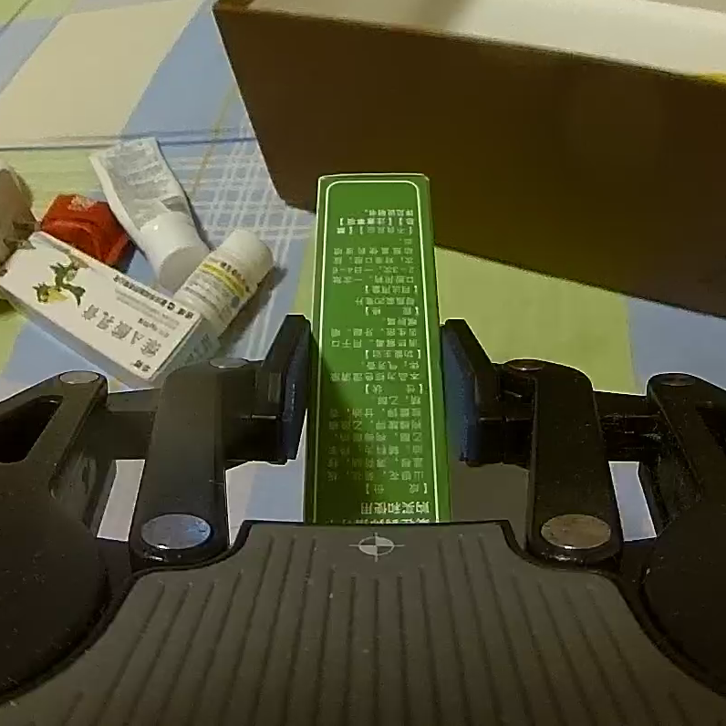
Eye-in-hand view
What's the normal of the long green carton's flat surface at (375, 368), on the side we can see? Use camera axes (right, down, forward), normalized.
x=-0.04, y=-0.38, z=-0.92

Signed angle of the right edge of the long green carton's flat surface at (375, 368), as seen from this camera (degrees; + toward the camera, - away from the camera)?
2

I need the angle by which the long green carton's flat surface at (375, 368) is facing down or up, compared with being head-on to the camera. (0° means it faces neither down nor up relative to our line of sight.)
up by 22°

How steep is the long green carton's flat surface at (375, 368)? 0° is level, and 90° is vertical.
9°

